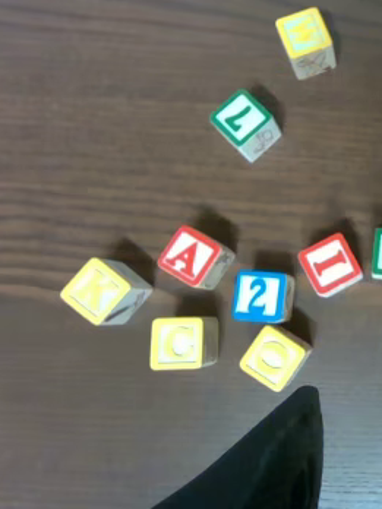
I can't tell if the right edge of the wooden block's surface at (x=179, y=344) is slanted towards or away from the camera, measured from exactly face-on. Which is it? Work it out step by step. Normal (right, down, forward): x=-0.37, y=-0.12, z=-0.92
Result: Towards the camera.
